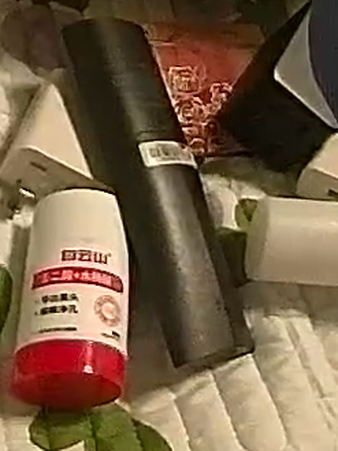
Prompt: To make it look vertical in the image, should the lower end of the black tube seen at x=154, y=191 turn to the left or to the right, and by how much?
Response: turn it 19 deg left

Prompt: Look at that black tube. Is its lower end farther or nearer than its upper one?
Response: nearer

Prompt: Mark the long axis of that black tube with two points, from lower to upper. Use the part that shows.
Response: x=215, y=366 and x=91, y=14

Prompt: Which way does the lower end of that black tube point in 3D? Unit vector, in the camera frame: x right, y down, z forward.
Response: x=0.32, y=0.90, z=-0.28

